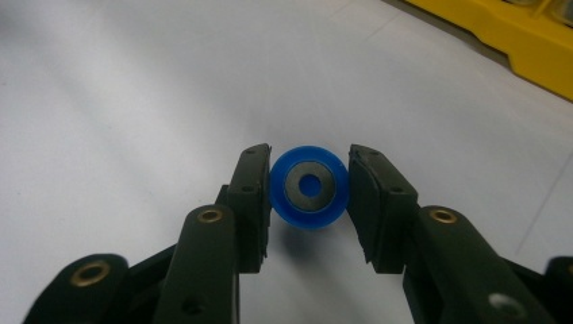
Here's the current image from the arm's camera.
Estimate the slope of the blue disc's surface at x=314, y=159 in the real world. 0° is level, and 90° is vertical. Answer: 25 deg.
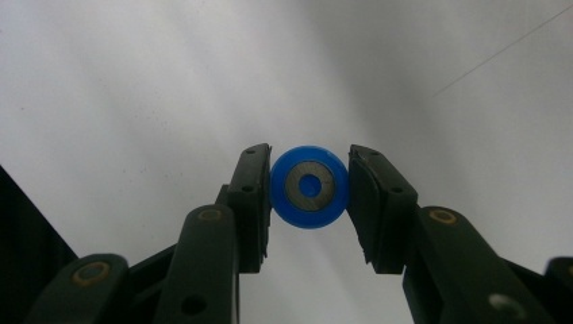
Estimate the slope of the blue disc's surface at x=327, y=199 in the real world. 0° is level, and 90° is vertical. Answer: 8 deg.
